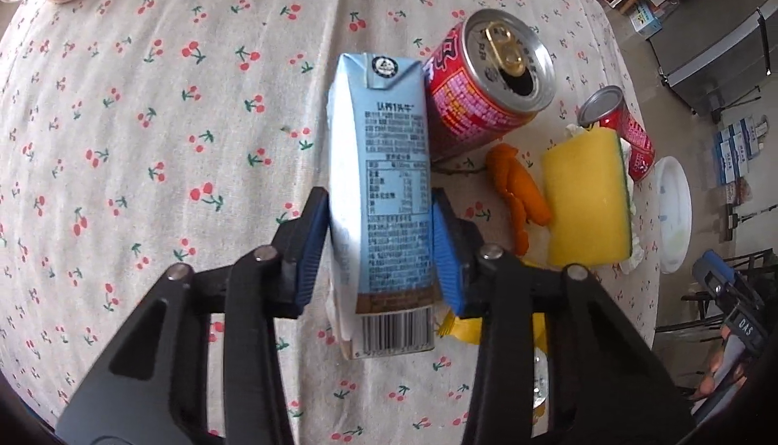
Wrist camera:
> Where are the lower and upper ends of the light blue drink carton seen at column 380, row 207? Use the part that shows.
column 382, row 359 and column 377, row 53
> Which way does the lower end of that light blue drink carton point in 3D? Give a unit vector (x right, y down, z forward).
[0.02, 1.00, 0.04]
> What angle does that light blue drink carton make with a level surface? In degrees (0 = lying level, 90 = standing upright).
3 degrees.
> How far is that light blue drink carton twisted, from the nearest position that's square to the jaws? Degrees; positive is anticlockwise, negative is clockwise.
1
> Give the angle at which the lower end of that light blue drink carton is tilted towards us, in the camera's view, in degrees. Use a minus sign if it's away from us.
0
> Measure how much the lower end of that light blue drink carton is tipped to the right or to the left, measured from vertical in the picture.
1 degree to the right.
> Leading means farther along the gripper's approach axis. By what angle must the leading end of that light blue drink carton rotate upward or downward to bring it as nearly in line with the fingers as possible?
Turn it 58 degrees downward.
